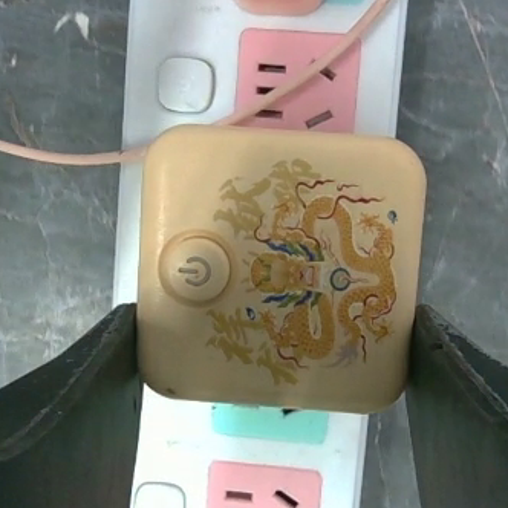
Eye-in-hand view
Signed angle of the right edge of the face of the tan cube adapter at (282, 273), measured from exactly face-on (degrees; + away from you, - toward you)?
-1
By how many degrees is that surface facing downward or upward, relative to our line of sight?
Down by 6 degrees.
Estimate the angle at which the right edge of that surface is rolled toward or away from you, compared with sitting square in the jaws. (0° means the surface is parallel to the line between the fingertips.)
Toward by 1 degree.
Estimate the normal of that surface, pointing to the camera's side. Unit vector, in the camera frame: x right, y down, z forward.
[-0.06, 0.08, -1.00]
